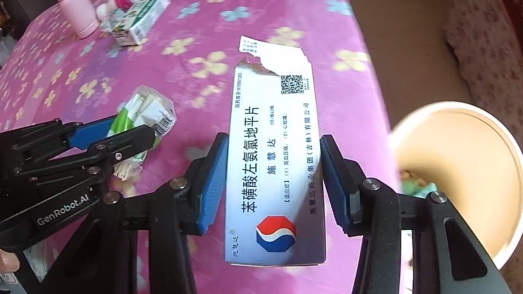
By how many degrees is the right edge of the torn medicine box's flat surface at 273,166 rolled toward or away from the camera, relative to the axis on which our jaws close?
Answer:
toward by 4 degrees
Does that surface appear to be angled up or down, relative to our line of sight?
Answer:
up
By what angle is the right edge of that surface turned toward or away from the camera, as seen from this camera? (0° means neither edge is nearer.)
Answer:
toward by 4 degrees
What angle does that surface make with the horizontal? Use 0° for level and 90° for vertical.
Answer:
8 degrees
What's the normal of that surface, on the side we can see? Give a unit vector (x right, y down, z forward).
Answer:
(-0.11, -0.29, -0.95)
